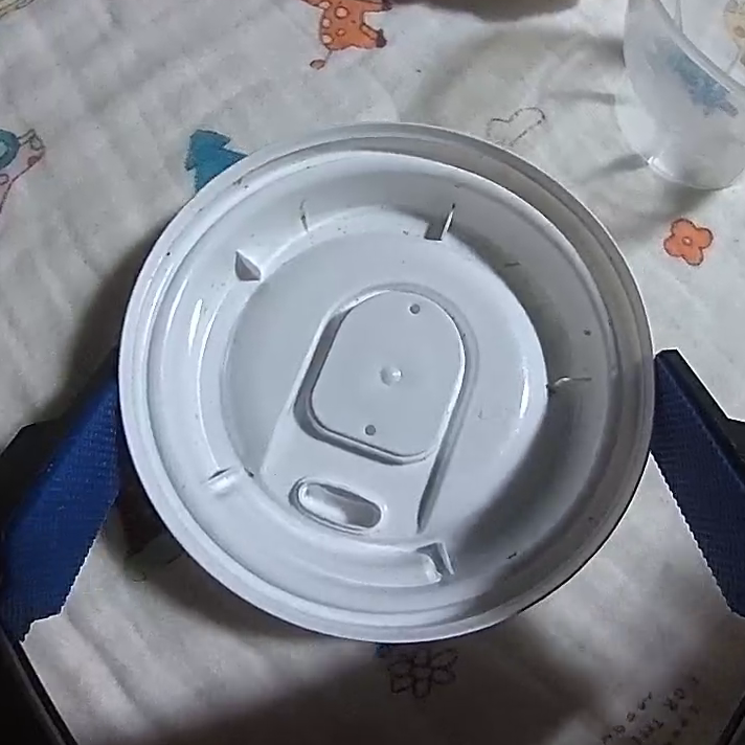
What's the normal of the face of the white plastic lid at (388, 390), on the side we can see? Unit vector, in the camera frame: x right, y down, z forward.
[0.03, -0.19, -0.98]
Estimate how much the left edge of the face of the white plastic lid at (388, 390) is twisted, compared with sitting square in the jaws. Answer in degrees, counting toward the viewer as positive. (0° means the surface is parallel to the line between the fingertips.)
3
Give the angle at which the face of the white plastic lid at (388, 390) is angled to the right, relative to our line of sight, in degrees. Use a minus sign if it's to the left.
3
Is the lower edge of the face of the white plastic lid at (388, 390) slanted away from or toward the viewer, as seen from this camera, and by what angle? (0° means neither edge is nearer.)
toward by 9 degrees
